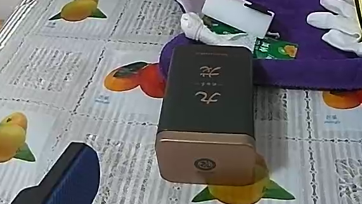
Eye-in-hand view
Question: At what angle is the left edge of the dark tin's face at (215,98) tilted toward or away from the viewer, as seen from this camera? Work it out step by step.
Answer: Normal (right, down, forward): [-0.06, -0.67, -0.74]
Result: 0°

